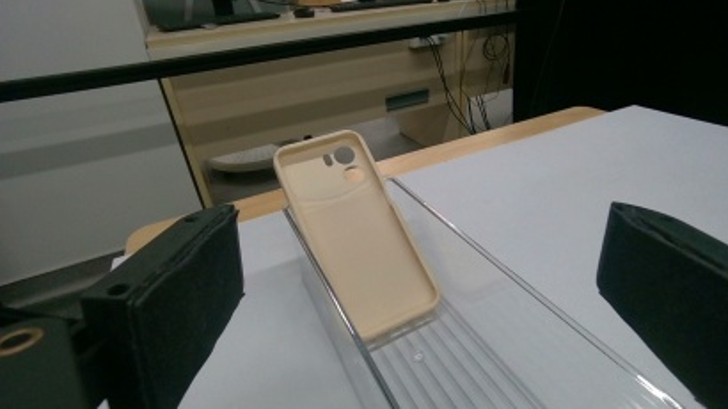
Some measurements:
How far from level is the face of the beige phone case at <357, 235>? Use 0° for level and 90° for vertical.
36 degrees

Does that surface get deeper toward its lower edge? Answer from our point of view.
no

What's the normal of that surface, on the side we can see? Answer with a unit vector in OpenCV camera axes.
x=0.08, y=-0.43, z=-0.90

